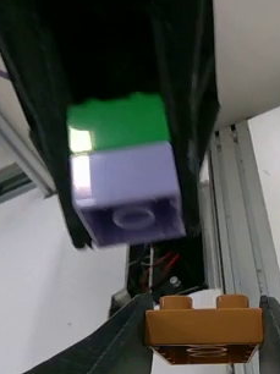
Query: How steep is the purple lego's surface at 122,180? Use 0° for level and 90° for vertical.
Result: 34 deg
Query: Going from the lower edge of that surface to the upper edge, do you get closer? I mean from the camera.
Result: No
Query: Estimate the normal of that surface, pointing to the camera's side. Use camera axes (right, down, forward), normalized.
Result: x=-0.12, y=-0.49, z=-0.86
